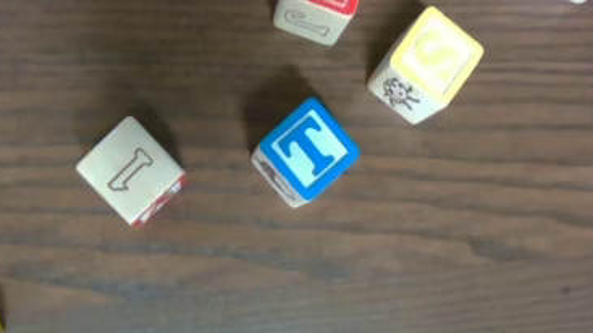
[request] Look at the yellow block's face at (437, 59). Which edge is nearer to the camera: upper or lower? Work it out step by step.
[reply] Normal (right, down, forward): (0.19, -0.13, -0.97)
Result: The lower edge
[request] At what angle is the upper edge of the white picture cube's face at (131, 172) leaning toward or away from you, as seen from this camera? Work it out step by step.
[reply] Normal (right, down, forward): (0.18, -0.15, -0.97)
Result: Away from me by 8 degrees
